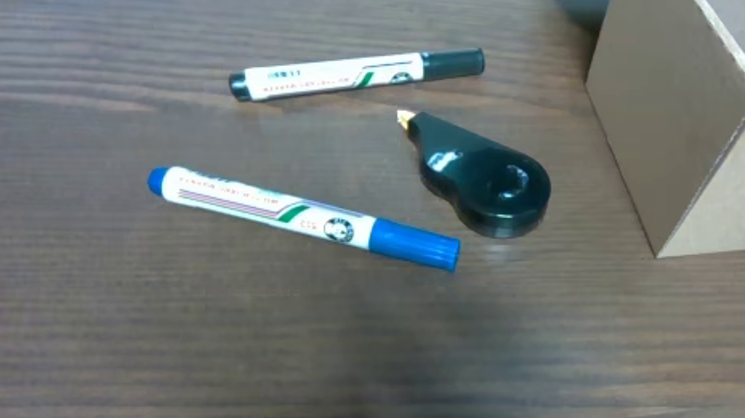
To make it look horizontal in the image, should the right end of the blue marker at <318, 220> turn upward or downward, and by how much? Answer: Turn it upward by 14°.
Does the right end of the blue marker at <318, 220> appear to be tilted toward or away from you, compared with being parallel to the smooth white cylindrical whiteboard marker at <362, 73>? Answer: Toward me.
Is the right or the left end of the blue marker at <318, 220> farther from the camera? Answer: The left end.
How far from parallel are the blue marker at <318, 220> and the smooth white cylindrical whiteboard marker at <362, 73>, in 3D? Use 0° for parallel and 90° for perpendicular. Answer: 32°.
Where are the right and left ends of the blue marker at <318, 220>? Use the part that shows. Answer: <458, 255> and <149, 178>
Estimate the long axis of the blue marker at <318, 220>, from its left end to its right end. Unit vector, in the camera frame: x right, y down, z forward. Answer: [0.94, 0.23, -0.26]
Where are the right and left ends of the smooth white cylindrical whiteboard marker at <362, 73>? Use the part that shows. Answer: <484, 61> and <229, 87>
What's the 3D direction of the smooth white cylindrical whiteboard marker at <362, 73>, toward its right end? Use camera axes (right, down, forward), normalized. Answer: [0.98, -0.20, 0.09]
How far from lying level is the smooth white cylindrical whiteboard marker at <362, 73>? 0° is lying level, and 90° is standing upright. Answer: 1°.
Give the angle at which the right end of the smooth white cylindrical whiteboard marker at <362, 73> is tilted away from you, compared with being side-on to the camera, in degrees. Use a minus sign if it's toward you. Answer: 7
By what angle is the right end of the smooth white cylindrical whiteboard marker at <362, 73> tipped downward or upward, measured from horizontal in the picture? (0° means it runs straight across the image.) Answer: Upward by 6°.
